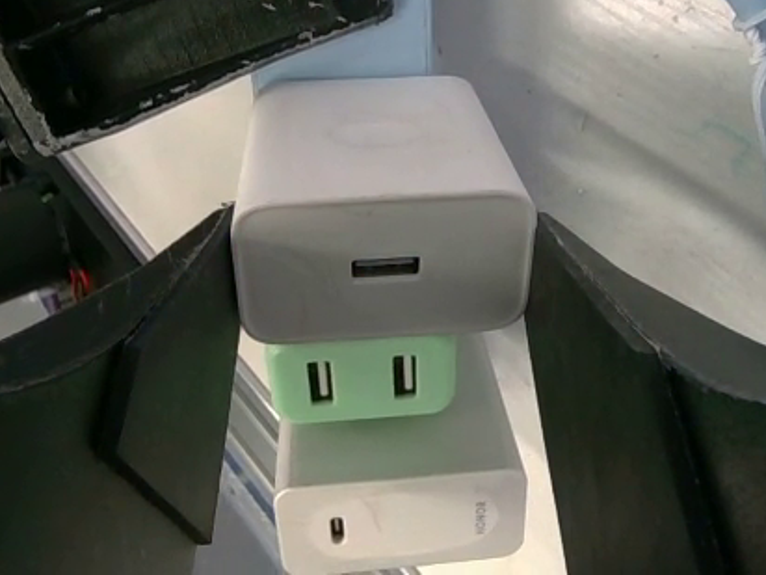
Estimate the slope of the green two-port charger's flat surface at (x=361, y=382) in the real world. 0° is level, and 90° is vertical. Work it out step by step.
Normal (right, down, forward): x=0.05, y=0.55, z=-0.84
Up: x=-0.68, y=0.39, z=-0.62
Result: 45°

